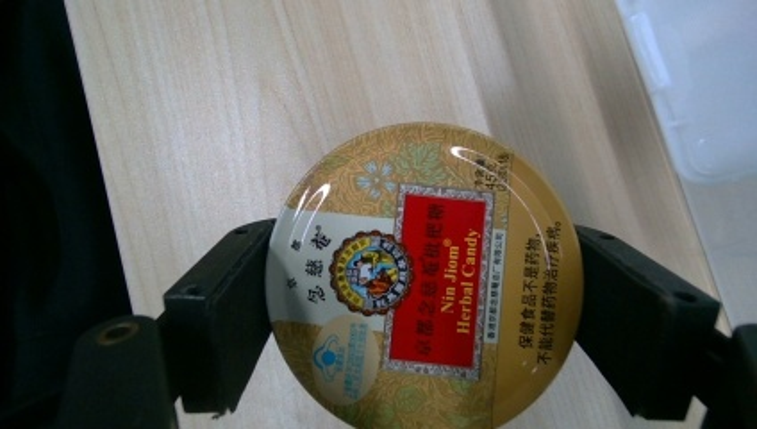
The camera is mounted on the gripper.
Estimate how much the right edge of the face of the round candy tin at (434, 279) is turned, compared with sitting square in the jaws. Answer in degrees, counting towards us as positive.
4

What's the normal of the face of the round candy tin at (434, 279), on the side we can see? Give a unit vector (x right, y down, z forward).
[-0.06, -0.02, -1.00]

